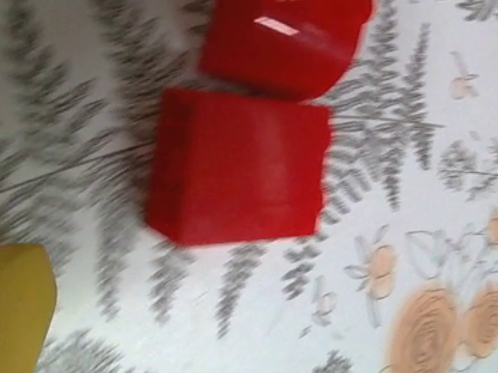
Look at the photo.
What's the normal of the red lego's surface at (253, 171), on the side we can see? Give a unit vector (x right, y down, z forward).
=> x=0.56, y=0.21, z=-0.80
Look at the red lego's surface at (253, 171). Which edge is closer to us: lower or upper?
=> upper
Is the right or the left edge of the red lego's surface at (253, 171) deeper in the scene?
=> right
